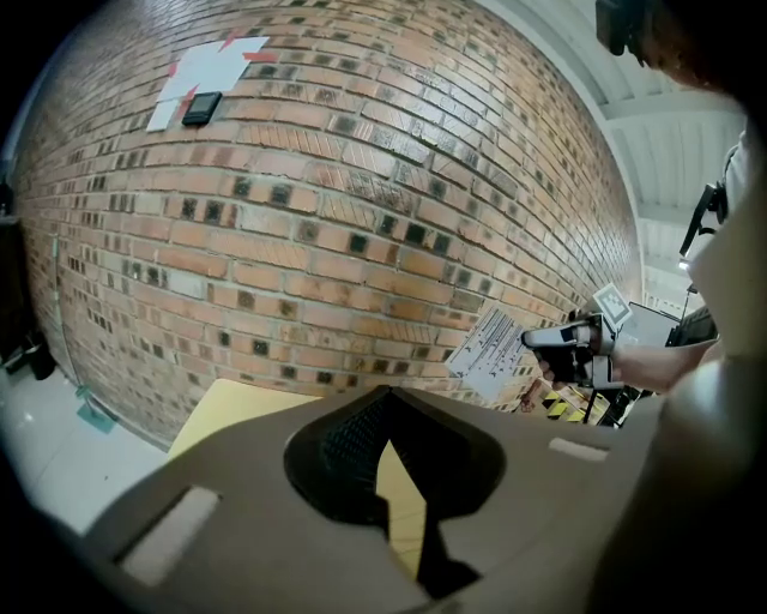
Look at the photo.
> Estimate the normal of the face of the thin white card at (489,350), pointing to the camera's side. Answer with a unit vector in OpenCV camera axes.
x=-0.24, y=-0.33, z=-0.91
